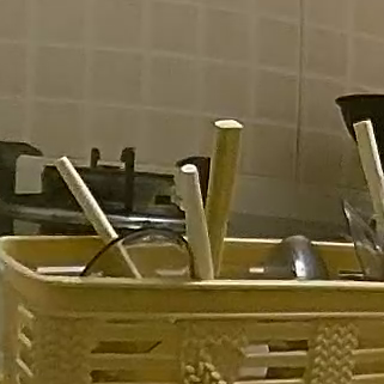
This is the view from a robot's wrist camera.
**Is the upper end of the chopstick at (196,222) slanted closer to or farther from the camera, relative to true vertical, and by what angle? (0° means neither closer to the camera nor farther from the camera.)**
Closer by 15°.

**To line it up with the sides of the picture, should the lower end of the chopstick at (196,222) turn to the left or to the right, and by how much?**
Turn it left by 11°.

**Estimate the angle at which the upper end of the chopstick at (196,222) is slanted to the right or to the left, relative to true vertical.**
Left by 14°.

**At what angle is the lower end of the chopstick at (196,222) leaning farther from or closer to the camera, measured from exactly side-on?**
Farther by 22°.

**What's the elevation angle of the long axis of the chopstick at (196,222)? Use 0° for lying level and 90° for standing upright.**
69°.

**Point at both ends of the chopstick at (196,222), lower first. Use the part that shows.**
(206,281) and (184,164)

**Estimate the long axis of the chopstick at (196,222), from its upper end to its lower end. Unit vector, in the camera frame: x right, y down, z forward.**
x=0.18, y=0.93, z=0.33

